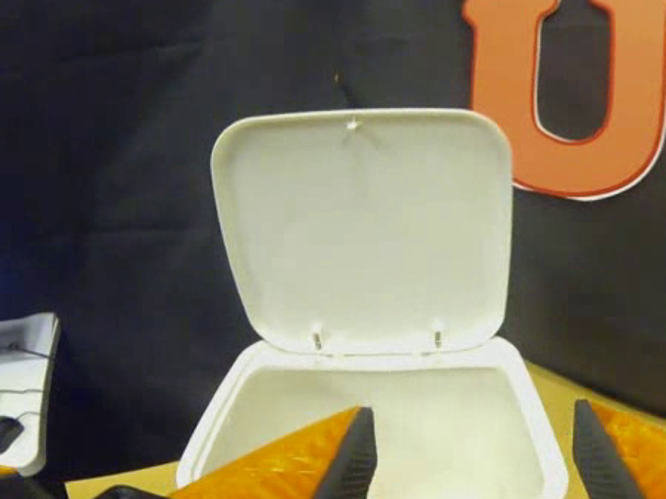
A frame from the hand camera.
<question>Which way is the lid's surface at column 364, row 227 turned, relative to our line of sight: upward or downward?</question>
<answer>down</answer>
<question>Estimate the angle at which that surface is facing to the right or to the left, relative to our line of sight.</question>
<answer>left by 4°</answer>
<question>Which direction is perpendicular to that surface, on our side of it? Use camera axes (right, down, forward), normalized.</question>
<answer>(-0.13, 0.44, -0.89)</answer>
